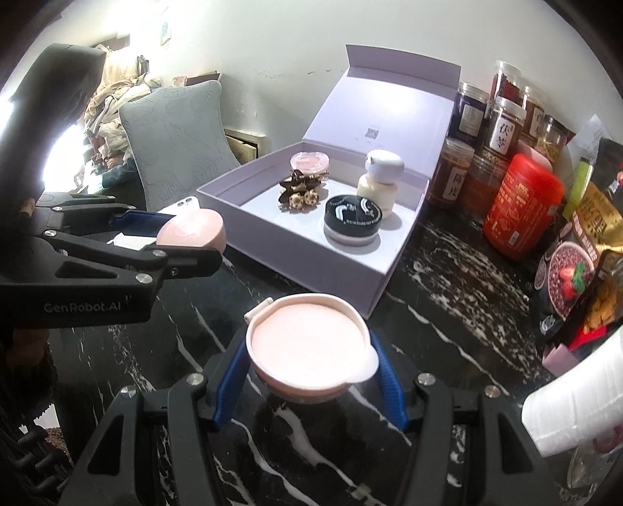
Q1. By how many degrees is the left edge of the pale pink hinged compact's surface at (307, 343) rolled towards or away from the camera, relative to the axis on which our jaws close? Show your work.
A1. Normal (right, down, forward): (0.04, -0.83, -0.56)
Line between the fingertips: (1.00, 0.00, 0.01)
Result: 2 degrees towards.

